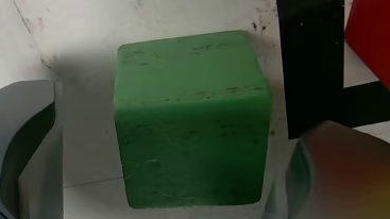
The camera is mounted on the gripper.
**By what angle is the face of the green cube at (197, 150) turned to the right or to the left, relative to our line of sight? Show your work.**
Normal (right, down, forward): (0.10, 0.53, -0.84)
Result: To the right by 7 degrees

